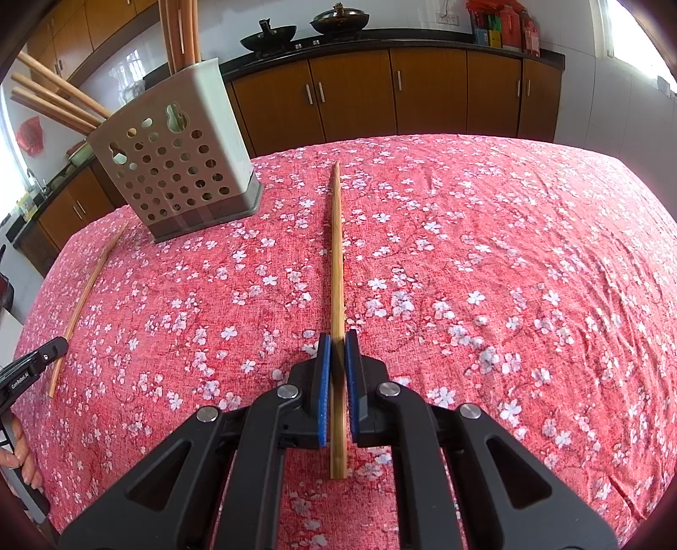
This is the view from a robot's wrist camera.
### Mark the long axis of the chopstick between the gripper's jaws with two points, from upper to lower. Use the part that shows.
336,161 and 339,479

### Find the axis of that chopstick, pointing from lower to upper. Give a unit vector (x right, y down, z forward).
(-0.01, -0.77, 0.64)

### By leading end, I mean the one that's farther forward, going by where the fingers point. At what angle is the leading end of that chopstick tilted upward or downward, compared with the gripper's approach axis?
upward by 35°

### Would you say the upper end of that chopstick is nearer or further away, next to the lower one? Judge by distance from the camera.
further away

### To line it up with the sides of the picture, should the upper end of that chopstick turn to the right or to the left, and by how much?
0°

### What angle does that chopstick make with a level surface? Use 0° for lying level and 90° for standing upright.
0°

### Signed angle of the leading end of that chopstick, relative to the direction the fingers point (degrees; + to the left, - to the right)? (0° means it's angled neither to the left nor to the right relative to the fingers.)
1

